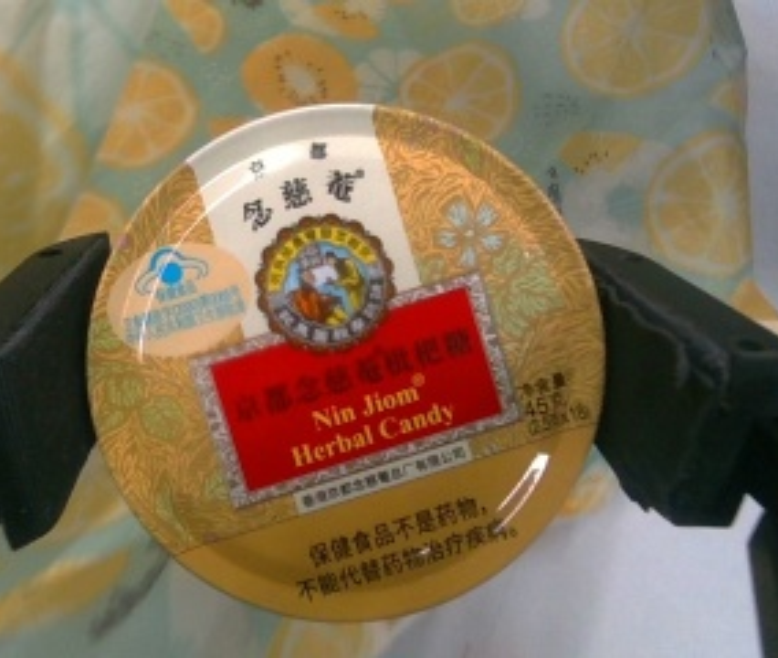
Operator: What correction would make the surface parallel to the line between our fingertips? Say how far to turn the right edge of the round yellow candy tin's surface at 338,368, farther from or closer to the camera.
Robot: turn it 3 degrees closer to the camera
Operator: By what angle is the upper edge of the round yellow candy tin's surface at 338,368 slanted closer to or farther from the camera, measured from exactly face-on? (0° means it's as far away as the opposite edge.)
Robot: 5 degrees closer
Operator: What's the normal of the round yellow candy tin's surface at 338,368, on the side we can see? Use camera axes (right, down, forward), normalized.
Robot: x=0.21, y=0.02, z=-0.98
